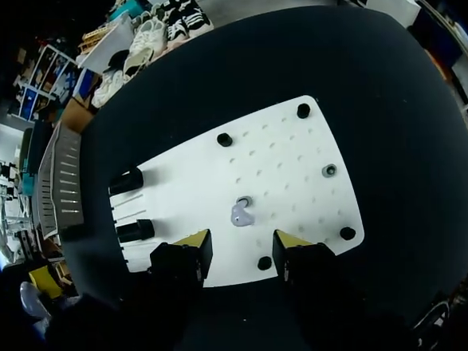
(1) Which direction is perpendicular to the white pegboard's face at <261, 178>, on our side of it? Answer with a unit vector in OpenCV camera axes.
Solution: x=-0.26, y=-0.10, z=-0.96
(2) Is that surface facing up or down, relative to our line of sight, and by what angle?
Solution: 5 deg up.
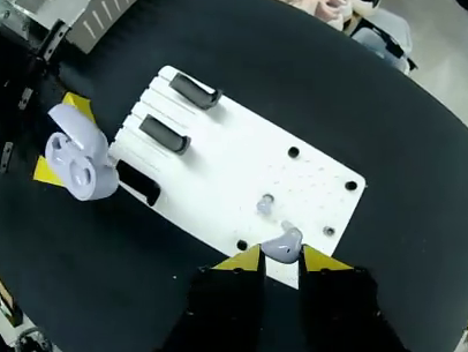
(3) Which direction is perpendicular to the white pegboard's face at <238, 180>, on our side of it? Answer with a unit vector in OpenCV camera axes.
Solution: x=-0.03, y=-0.10, z=-0.99
